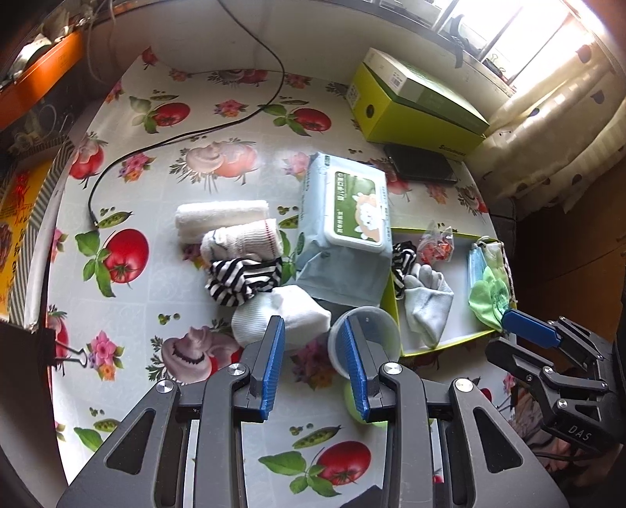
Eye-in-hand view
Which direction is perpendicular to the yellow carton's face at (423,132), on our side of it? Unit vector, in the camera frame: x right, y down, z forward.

[0.18, 0.94, -0.30]

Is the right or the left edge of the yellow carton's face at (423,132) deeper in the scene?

the right edge

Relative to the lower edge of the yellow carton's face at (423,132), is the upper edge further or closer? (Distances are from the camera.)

closer

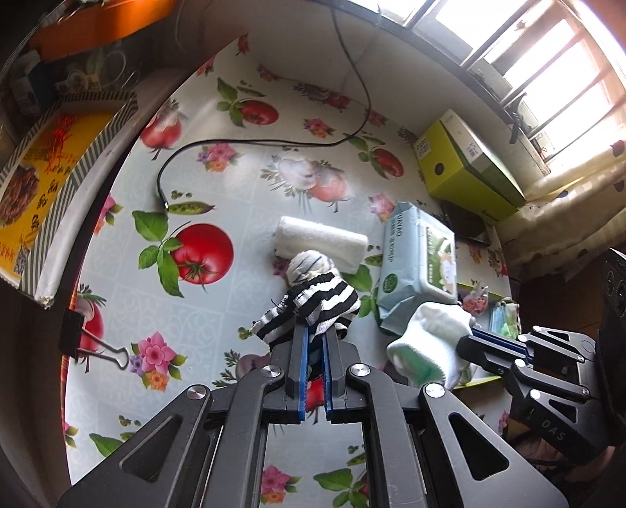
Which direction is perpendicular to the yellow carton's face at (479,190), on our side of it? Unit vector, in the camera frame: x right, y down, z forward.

[-0.01, 0.92, -0.40]

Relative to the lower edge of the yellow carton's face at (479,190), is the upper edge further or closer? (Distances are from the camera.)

closer

